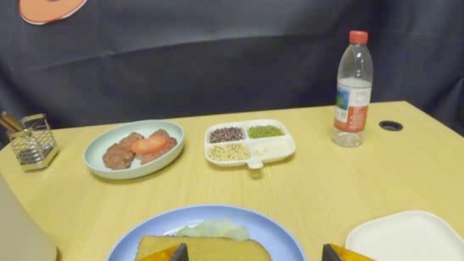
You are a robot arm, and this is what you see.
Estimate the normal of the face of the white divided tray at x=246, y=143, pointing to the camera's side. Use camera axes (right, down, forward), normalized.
[-0.09, -0.88, -0.47]
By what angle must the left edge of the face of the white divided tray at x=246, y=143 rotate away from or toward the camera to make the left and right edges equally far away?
turn it toward the camera by 8 deg
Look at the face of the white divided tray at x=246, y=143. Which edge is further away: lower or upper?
the upper edge
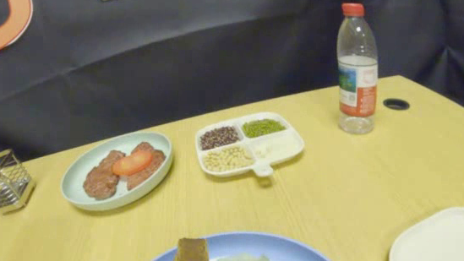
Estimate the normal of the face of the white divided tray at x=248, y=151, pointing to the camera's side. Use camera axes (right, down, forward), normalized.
[-0.19, -0.86, -0.47]
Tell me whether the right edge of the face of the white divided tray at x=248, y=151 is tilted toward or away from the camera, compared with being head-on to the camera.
toward the camera
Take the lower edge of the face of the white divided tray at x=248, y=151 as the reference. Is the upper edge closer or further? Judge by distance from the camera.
further
